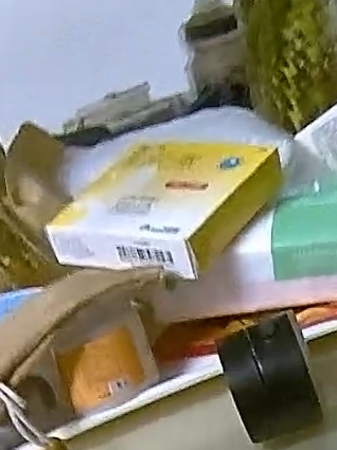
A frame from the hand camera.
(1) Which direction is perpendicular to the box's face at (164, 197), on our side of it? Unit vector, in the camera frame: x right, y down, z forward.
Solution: [-0.29, -0.81, -0.51]
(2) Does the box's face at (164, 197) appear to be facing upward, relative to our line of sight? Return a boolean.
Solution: true
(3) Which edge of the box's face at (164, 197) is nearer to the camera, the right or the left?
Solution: the right edge
